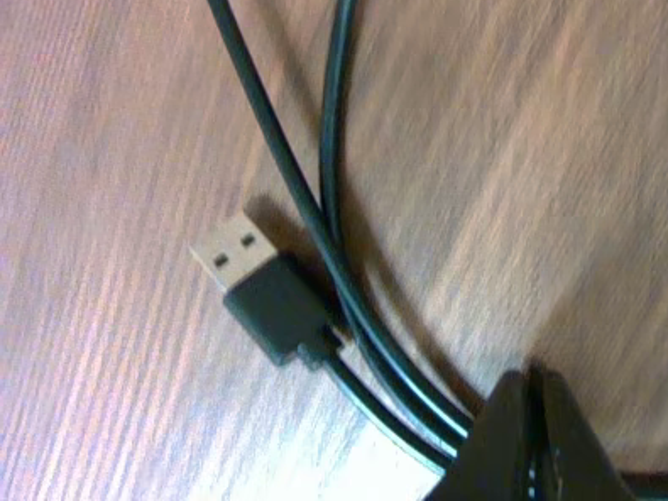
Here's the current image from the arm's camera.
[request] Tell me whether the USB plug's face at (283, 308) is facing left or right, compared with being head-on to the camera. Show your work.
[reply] Normal (right, down, forward): x=-0.27, y=-0.08, z=-0.96
Result: left
